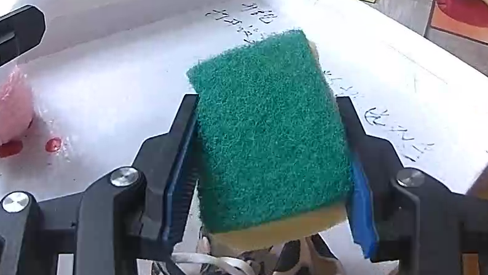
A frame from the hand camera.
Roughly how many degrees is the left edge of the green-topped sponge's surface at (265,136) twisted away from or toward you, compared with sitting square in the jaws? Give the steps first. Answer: Normal (right, down, forward): x=-0.25, y=-0.34, z=-0.91
Line between the fingertips: x=1.00, y=0.01, z=-0.05
Result: Away by 12°
